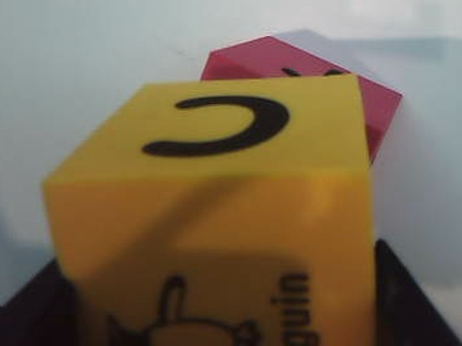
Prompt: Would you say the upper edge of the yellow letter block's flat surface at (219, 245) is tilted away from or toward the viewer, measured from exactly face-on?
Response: Toward

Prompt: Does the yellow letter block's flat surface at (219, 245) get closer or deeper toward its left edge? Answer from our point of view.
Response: Deeper

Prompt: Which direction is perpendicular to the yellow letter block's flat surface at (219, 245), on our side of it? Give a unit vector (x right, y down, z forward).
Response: [-0.17, 0.27, -0.95]

